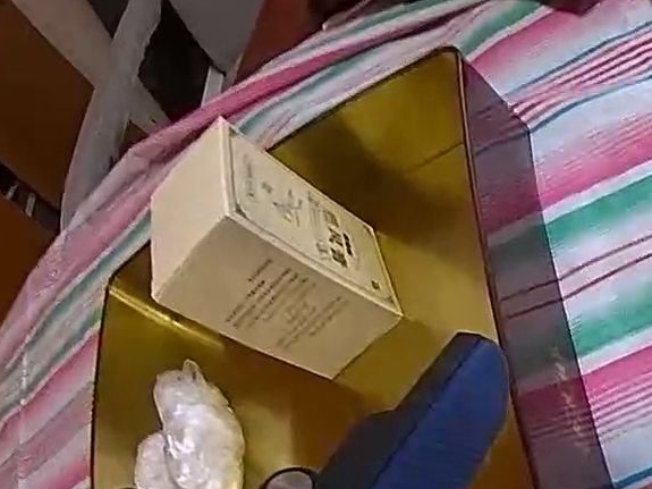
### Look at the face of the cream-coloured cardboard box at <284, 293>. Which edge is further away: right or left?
The right edge

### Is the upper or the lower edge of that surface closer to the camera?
The upper edge

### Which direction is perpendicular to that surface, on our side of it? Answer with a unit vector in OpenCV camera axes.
(0.21, 0.68, -0.70)

